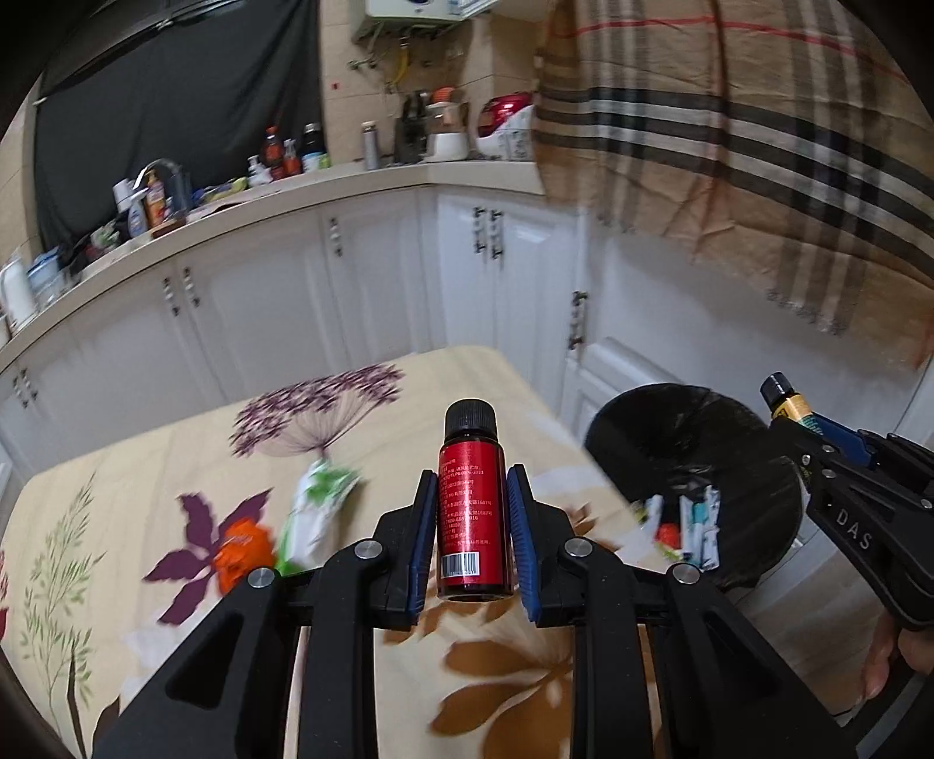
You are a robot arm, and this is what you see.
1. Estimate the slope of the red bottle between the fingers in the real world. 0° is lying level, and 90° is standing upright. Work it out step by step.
Ends: lower (478,601); upper (467,399)
Axis, upper to lower (right, down, forward): [0.04, 0.77, -0.64]
Up: [-0.06, -0.80, -0.60]
Result: 14 deg
